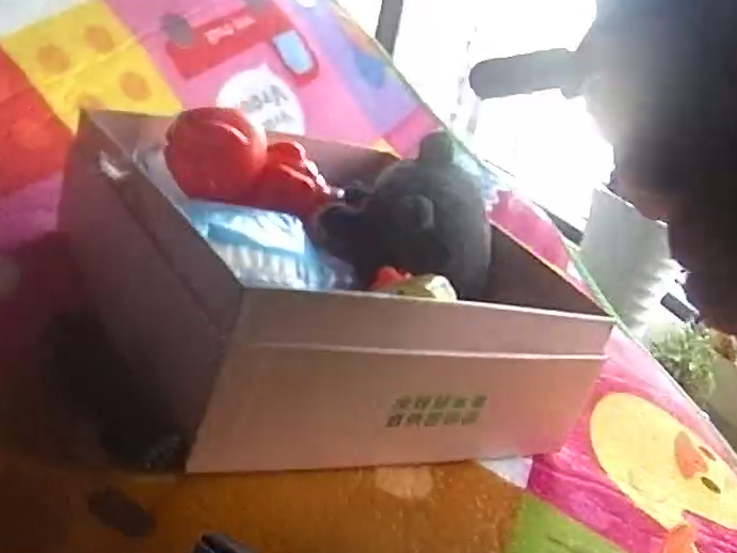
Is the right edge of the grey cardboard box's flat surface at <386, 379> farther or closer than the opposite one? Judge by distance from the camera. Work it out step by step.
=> Normal (right, down, forward): [0.53, 0.43, -0.73]
Result: Farther.
